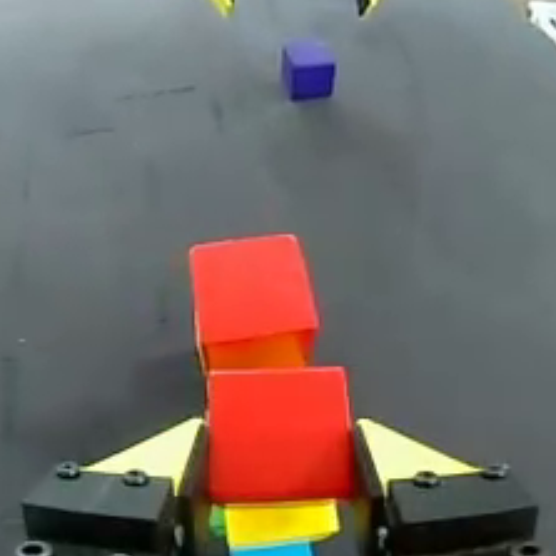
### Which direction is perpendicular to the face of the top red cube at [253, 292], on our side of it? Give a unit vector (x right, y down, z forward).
[0.03, -0.53, -0.85]

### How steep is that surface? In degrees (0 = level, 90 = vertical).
1 degree.

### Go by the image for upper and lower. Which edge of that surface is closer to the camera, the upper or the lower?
Lower.

